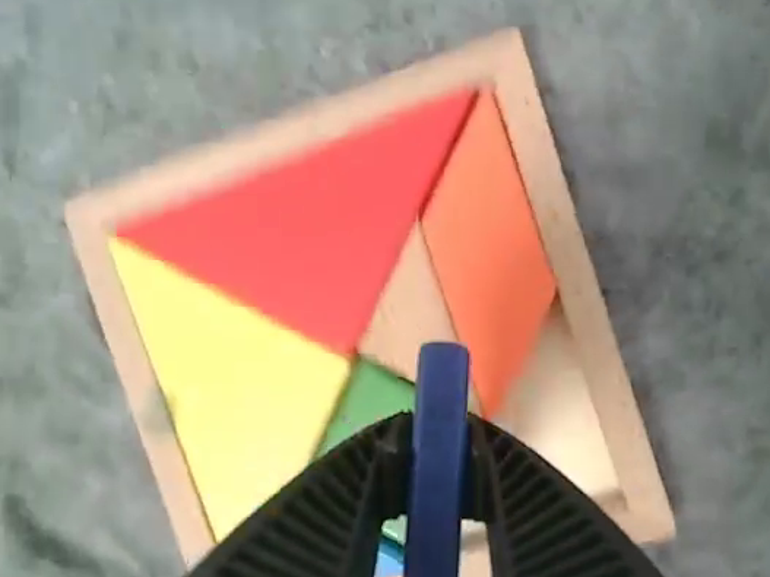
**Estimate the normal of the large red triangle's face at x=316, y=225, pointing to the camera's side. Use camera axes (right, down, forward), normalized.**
(-0.27, -0.02, -0.96)

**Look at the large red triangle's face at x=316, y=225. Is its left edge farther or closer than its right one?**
farther

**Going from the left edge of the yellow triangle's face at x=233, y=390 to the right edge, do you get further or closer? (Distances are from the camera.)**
closer

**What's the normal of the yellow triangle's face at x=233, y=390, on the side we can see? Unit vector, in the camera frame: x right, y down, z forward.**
(-0.30, 0.02, -0.95)

